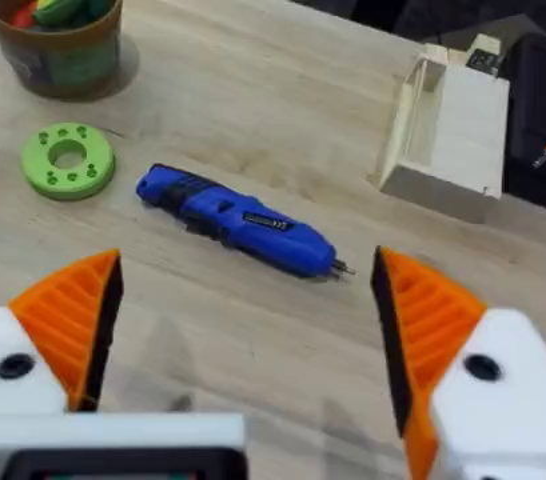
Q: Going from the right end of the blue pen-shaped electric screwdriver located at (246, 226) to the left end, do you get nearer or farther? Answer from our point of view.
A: farther
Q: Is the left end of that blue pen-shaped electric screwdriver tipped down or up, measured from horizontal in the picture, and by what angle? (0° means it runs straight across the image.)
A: up by 25 degrees
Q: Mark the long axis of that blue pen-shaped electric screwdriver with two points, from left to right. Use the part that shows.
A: (141, 177) and (351, 275)
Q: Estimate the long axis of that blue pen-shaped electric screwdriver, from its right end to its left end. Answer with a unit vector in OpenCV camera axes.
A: [-0.90, -0.42, 0.08]
